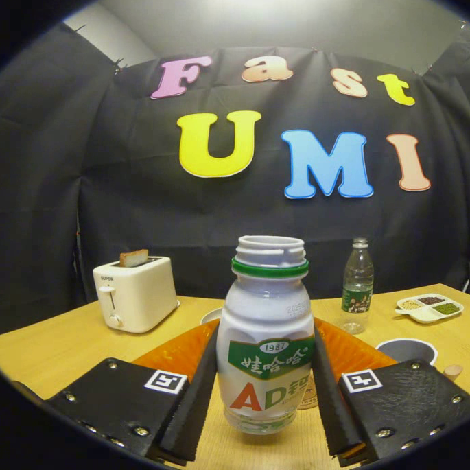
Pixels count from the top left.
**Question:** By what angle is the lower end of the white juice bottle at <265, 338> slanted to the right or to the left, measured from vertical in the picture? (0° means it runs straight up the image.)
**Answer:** 2° left

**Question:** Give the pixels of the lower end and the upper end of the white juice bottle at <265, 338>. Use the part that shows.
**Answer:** <262, 434> and <268, 236>

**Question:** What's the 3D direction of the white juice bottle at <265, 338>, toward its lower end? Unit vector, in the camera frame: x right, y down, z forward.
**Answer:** x=-0.04, y=1.00, z=-0.08

